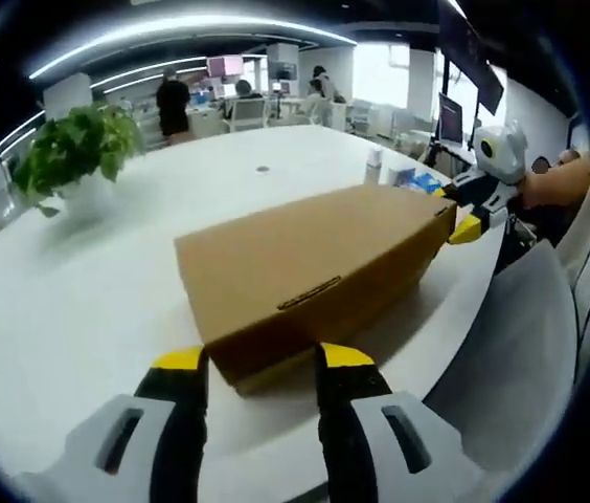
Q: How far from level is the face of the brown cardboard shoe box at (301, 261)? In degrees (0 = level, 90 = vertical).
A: 14 deg
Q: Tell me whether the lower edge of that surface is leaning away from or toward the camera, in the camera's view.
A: Toward
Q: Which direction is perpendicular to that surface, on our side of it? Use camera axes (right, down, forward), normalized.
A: x=-0.07, y=-0.86, z=-0.50
